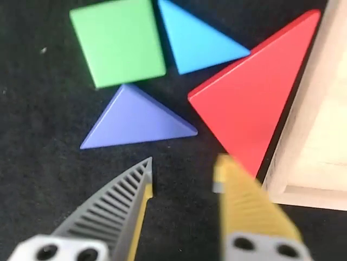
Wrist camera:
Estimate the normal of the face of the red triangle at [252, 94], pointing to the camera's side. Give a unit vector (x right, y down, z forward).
x=0.01, y=0.46, z=-0.89
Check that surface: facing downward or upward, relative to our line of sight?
down
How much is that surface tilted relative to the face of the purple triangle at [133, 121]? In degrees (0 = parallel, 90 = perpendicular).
2°
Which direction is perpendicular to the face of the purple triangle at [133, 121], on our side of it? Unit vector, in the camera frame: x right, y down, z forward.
x=0.04, y=0.46, z=-0.88
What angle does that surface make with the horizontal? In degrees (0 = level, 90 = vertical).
4°
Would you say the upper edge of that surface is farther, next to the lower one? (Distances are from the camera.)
no
